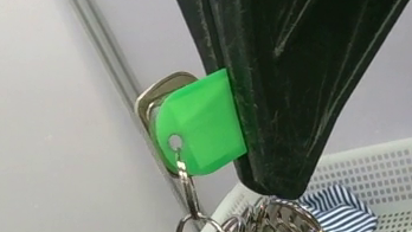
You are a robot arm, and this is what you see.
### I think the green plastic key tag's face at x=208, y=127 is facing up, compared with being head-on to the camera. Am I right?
Yes

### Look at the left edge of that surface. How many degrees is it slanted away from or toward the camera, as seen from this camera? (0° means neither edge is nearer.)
Toward the camera by 35 deg

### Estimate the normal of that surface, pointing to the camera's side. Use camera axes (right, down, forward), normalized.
[0.56, -0.14, -0.81]

